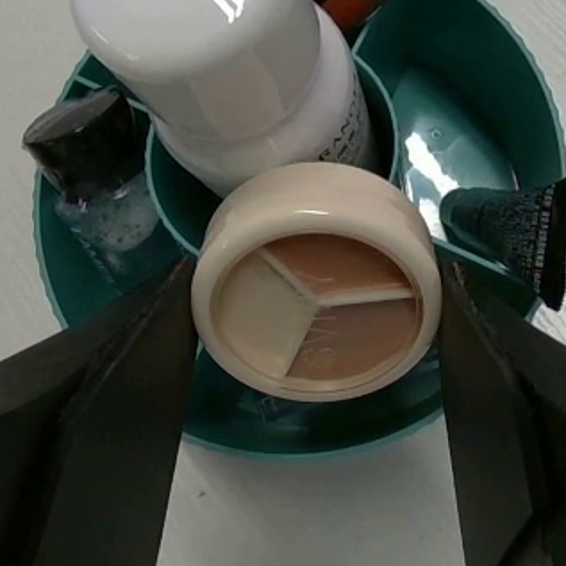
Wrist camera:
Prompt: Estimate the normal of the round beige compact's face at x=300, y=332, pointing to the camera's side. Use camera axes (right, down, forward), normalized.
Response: [-0.05, 0.47, -0.88]

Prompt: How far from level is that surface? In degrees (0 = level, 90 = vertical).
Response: 36°

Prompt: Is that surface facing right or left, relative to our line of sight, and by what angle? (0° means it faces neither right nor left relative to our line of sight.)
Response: left by 2°

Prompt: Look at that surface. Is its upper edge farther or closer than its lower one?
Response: closer

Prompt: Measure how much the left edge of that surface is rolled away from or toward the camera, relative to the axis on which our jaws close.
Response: toward by 2°

